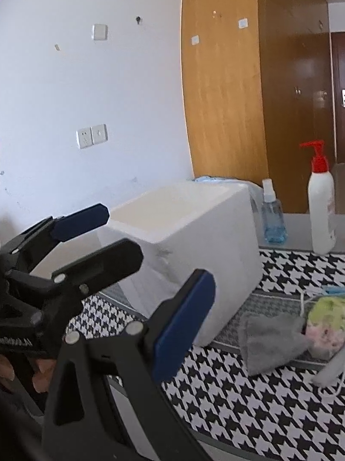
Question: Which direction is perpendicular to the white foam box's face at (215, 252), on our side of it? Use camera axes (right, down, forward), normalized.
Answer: x=0.64, y=0.13, z=-0.76

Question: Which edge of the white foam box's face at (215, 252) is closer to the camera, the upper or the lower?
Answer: upper

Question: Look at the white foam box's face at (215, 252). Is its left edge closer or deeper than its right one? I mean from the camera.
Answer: closer

